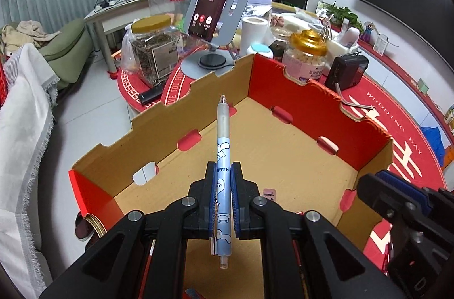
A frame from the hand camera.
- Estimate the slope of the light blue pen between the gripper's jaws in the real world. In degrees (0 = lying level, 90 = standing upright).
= 3 degrees
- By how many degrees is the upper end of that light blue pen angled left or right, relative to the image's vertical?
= 0 degrees
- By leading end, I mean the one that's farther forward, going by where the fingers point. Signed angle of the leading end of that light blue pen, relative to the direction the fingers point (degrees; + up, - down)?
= 37
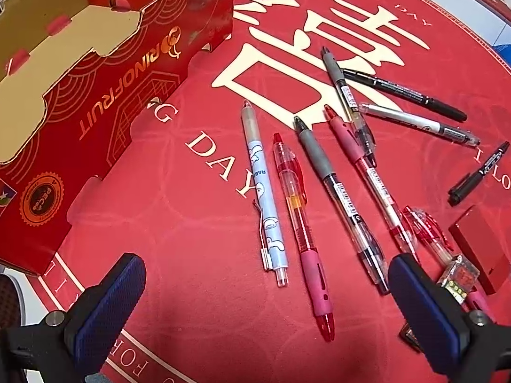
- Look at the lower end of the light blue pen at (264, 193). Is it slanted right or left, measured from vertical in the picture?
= right
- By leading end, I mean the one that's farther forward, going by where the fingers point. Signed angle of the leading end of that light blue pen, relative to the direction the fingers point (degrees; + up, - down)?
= 47
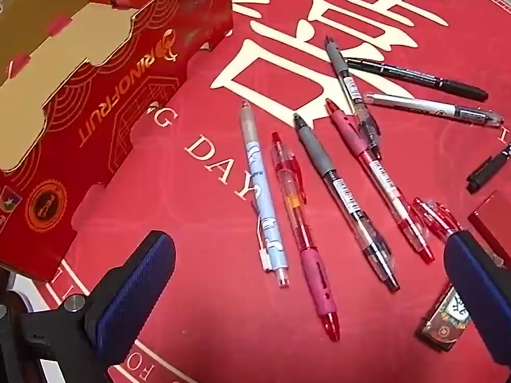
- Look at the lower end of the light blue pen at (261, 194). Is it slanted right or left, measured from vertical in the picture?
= right
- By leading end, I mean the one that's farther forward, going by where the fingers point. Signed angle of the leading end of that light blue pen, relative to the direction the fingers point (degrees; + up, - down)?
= 41
